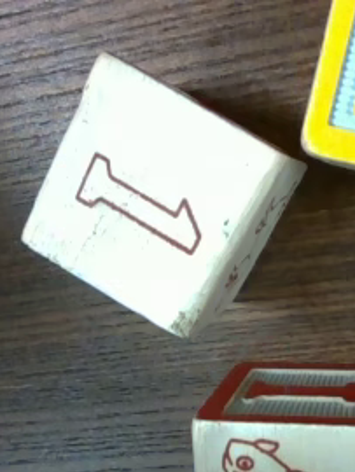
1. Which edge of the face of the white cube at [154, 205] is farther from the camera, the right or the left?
Left.
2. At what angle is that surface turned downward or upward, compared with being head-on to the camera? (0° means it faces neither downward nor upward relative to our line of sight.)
2 deg down.
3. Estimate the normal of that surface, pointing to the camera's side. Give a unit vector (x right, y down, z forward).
(-0.34, 0.08, -0.94)
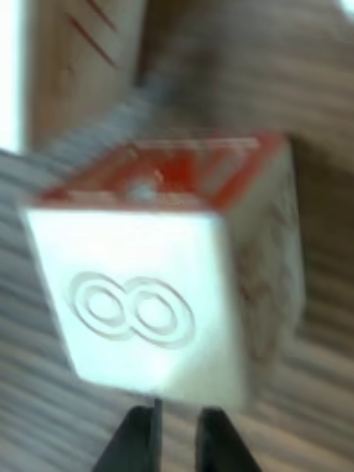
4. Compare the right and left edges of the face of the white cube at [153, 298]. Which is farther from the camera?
Left.
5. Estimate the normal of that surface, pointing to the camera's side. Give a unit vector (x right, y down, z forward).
(-0.36, 0.48, -0.80)
